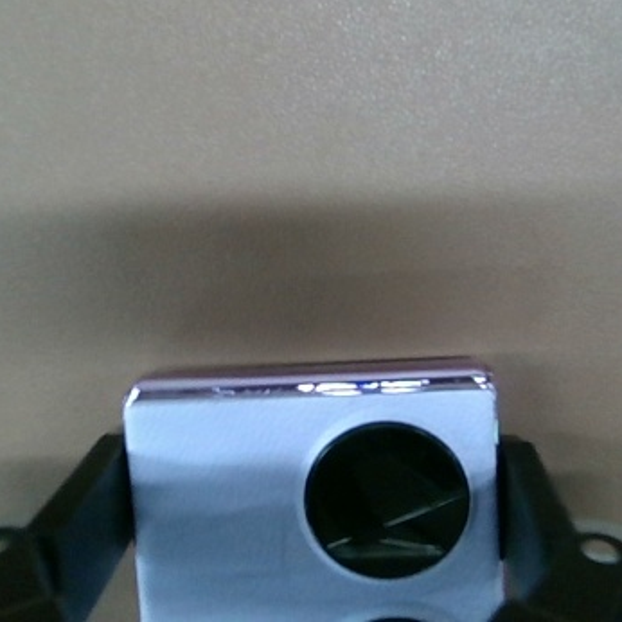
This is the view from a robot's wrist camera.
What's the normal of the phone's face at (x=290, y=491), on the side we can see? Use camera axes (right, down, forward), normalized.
x=-0.14, y=0.19, z=-0.97
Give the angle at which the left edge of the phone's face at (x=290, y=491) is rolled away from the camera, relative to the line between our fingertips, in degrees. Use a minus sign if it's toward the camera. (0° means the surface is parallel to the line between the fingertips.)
4
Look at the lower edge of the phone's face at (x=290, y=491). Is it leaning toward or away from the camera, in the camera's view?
away
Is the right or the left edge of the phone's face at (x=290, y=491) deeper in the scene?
left
